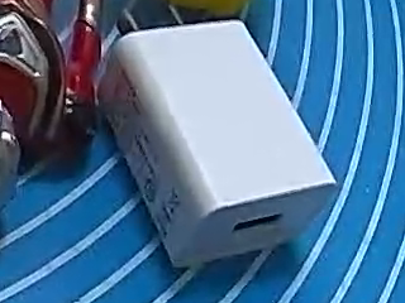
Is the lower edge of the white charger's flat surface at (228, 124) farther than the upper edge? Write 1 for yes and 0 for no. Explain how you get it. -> Normal (right, down, forward): [0.35, -0.58, -0.73]
Result: 0
